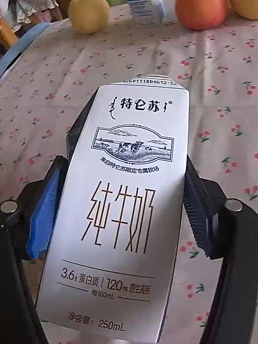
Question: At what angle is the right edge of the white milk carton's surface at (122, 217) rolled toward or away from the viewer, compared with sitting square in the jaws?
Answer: toward the viewer by 3 deg

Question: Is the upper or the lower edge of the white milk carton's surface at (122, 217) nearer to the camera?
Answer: the lower edge

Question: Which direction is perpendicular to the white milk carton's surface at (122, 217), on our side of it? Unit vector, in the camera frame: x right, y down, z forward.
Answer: (-0.02, -0.35, -0.94)

